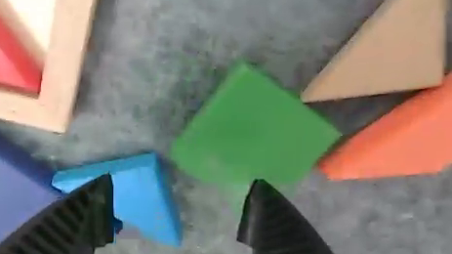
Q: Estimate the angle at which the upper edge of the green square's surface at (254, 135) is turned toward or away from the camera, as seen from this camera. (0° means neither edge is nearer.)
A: Toward the camera by 29 deg
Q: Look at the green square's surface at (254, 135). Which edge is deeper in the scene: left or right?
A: The right edge
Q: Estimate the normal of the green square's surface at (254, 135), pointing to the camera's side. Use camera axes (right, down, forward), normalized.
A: [0.09, 0.46, -0.88]
